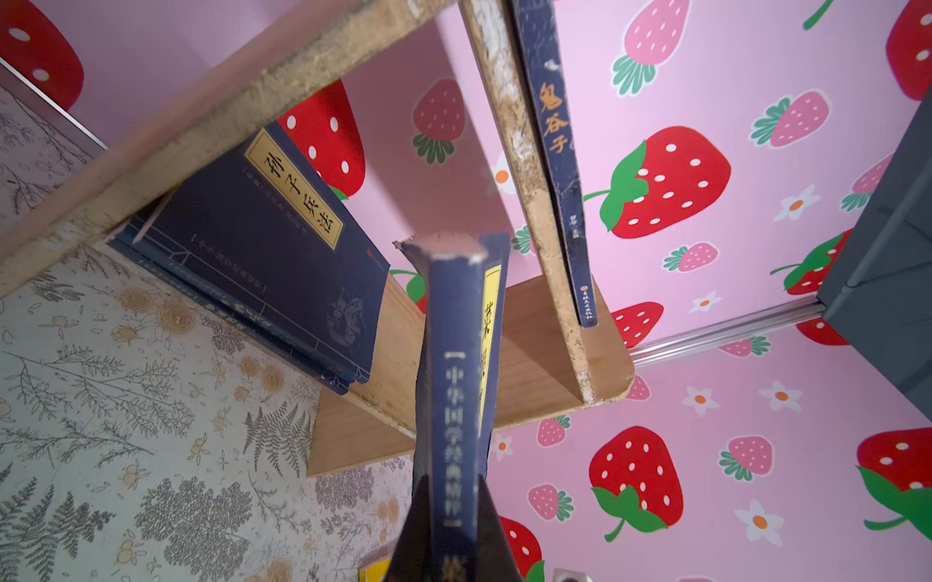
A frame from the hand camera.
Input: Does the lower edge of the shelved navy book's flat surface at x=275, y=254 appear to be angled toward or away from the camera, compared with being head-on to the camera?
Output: toward the camera
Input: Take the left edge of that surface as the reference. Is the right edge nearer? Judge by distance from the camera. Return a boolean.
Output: false
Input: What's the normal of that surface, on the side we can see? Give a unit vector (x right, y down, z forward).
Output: (0.94, -0.15, -0.31)
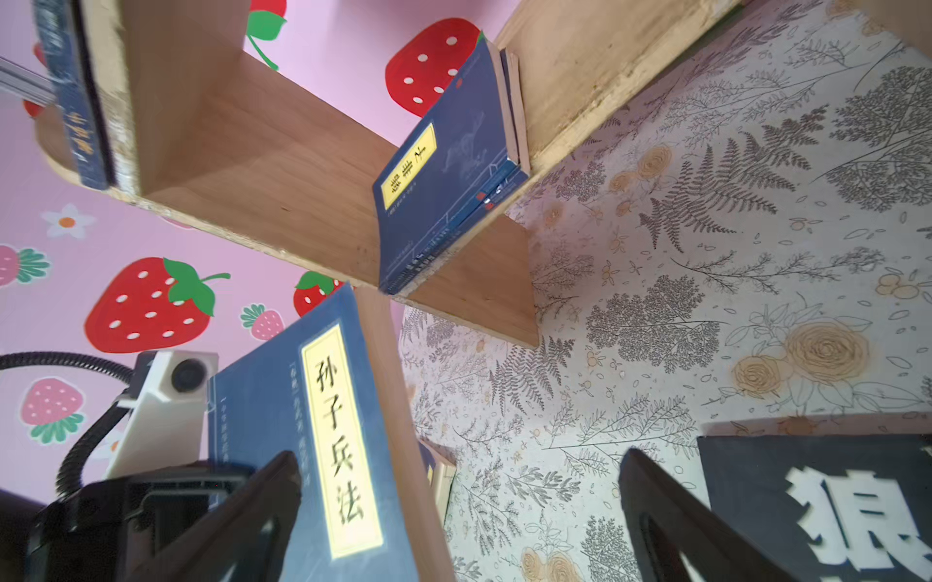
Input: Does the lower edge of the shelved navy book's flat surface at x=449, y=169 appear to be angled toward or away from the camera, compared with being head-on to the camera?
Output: toward the camera
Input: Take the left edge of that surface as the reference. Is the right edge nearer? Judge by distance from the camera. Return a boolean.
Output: true
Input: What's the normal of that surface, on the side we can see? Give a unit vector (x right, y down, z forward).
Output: (-0.77, -0.23, -0.59)
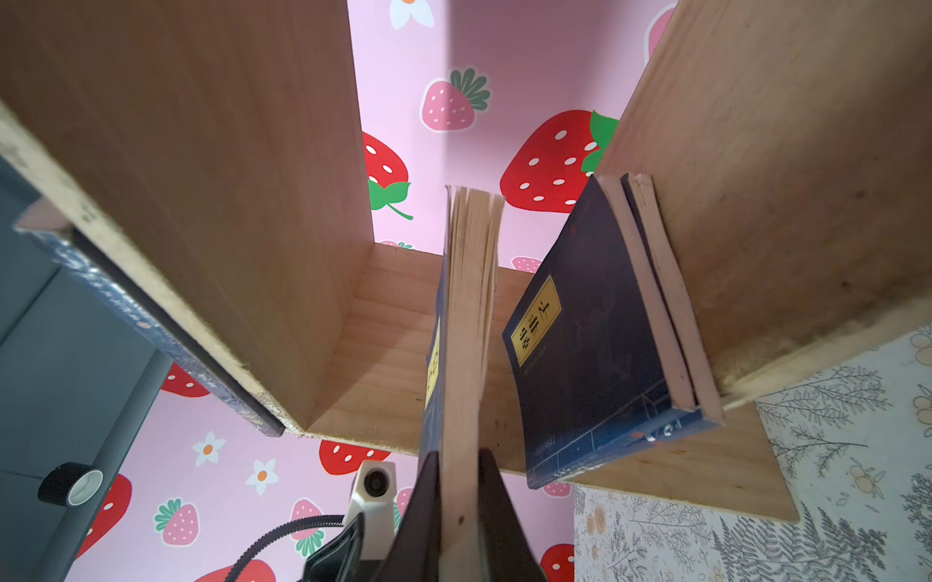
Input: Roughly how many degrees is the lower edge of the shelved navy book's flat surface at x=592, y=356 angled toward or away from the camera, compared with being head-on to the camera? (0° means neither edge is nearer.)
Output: toward the camera by 3°
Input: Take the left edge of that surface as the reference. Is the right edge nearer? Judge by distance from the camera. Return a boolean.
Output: true
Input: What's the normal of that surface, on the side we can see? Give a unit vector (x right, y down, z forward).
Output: (-0.99, -0.09, -0.14)
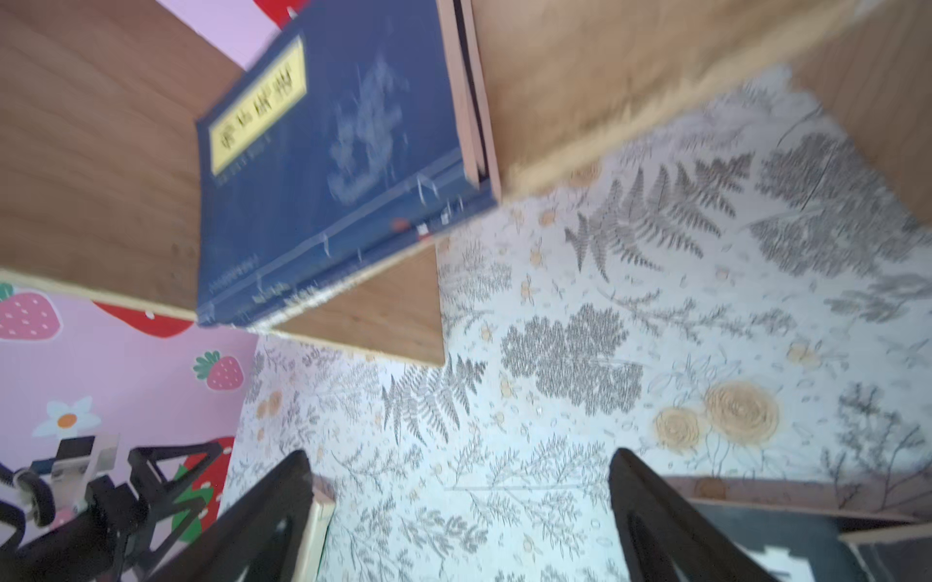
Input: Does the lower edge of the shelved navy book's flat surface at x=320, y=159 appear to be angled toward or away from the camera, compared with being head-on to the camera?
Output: toward the camera
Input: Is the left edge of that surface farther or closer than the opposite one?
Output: farther
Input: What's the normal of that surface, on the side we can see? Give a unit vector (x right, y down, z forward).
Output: (-0.48, -0.11, -0.87)
